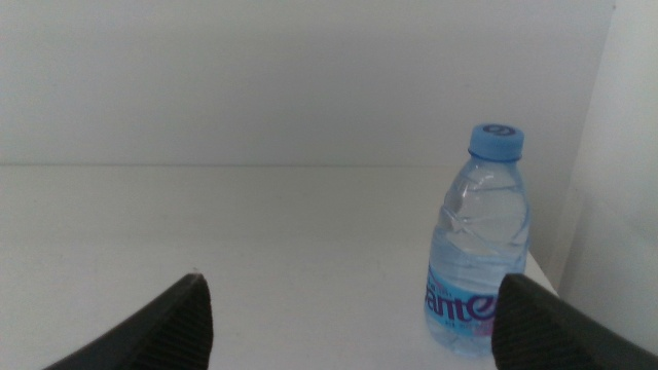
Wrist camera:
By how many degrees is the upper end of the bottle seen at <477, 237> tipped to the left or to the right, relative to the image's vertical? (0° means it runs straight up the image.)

13° to the right.

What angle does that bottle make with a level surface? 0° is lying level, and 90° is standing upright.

82°.

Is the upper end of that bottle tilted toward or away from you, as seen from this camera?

Toward me.

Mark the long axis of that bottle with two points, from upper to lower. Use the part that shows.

<503, 125> and <452, 352>

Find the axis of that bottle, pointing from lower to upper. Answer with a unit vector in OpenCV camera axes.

(0.10, -0.94, -0.33)

